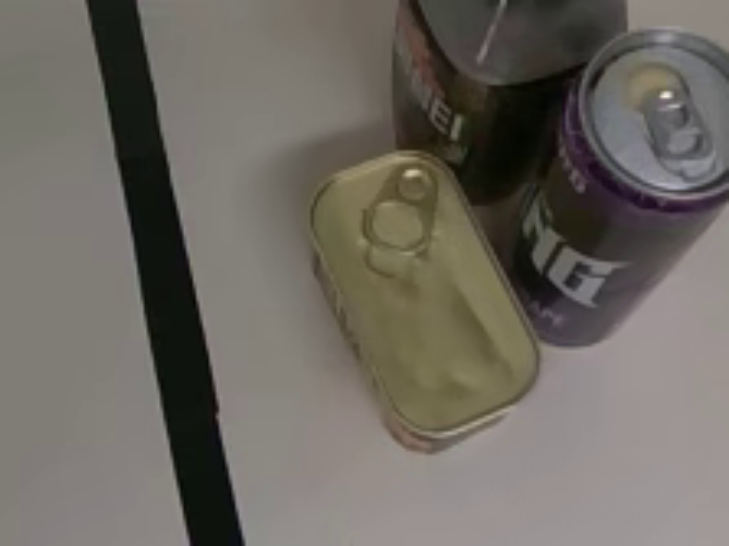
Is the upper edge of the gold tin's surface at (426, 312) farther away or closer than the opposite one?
farther away
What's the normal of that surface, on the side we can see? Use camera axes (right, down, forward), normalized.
x=-0.02, y=-0.27, z=-0.96
